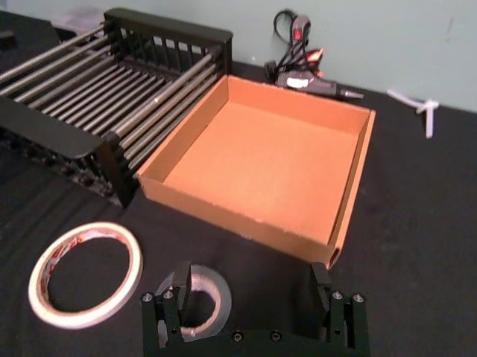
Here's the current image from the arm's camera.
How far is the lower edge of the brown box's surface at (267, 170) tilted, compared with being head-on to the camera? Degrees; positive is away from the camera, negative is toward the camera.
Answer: -43
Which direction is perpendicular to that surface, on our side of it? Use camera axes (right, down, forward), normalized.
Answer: (-0.02, -0.66, -0.75)
